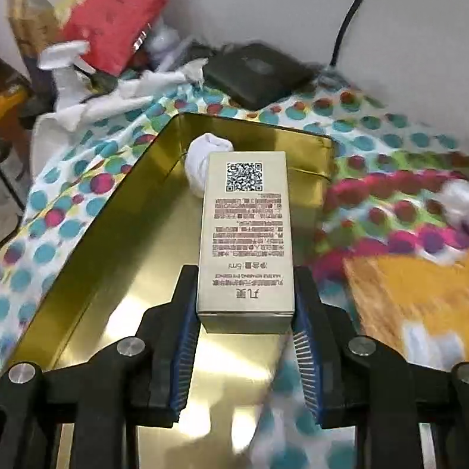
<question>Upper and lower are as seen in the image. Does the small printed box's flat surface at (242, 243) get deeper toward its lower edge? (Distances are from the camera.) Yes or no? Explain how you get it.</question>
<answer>Normal (right, down, forward): x=-0.06, y=-0.46, z=-0.89
Result: No</answer>
